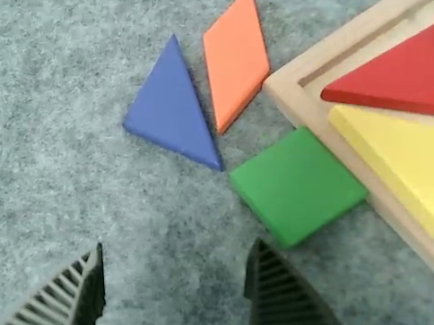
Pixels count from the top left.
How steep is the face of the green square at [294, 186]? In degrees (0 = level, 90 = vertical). 1°.
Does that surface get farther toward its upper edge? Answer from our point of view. Yes.
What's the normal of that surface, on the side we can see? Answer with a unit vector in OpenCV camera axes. x=0.00, y=-0.41, z=-0.91
